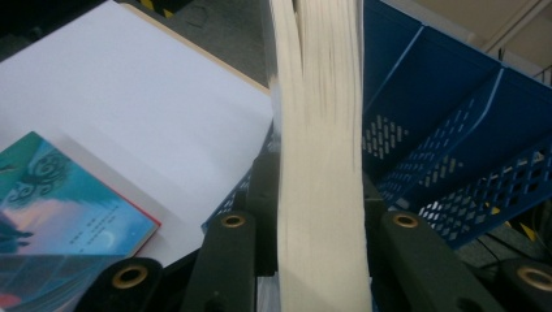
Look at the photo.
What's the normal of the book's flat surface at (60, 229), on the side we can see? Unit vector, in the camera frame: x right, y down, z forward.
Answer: x=0.11, y=-0.42, z=-0.90
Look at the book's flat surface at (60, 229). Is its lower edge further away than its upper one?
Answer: No
